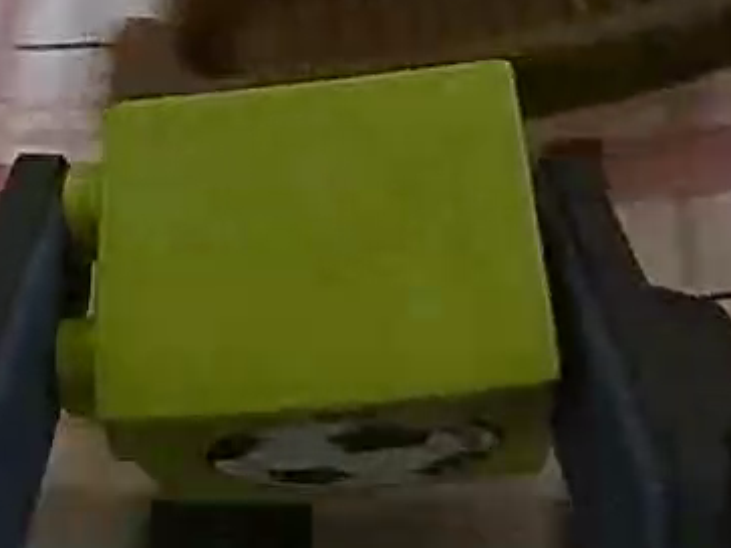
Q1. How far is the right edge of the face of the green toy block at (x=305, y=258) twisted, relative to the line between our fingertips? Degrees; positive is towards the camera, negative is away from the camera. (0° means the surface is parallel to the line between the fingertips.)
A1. 8

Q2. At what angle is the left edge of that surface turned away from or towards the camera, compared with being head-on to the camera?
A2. 8° away

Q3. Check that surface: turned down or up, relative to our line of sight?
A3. Up

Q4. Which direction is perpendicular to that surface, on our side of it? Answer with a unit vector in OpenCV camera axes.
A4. x=-0.08, y=-0.36, z=-0.93

